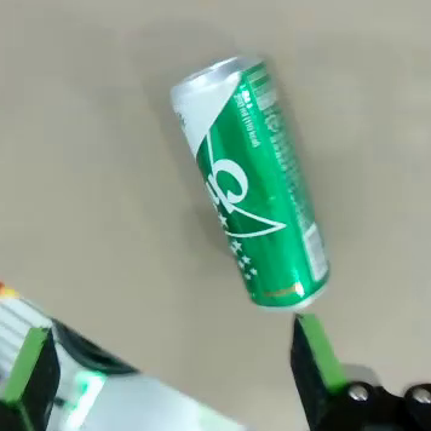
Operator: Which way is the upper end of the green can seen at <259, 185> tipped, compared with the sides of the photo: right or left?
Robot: left
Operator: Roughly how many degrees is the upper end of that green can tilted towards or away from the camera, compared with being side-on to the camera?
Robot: towards the camera by 20 deg
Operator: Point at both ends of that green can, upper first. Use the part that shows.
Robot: <216, 63> and <296, 309>
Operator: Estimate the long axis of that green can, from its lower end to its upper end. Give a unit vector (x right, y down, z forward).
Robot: [-0.32, -0.88, -0.34]
